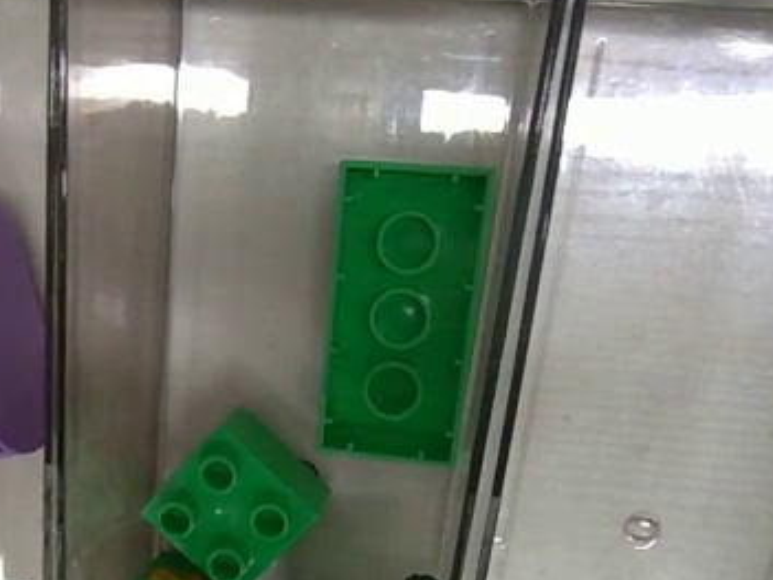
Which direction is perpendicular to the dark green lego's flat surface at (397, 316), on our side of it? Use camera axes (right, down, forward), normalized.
[-0.11, 0.09, -0.99]

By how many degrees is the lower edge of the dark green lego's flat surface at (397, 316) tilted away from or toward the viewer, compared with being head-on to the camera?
away from the viewer by 7 degrees

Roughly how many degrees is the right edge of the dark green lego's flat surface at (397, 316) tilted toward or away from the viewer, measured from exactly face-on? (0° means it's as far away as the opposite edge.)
toward the viewer by 6 degrees

